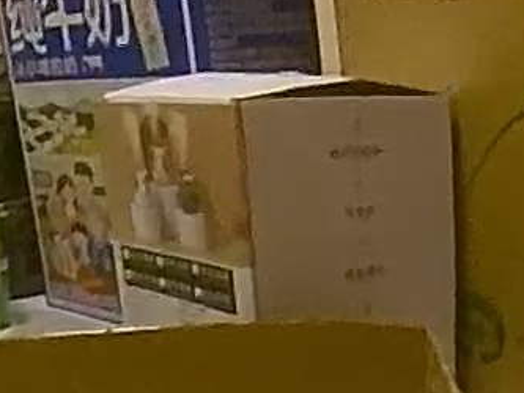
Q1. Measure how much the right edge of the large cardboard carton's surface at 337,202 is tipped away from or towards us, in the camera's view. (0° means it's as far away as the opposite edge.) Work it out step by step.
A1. Normal (right, down, forward): x=0.58, y=0.07, z=-0.81
Result: 39° away

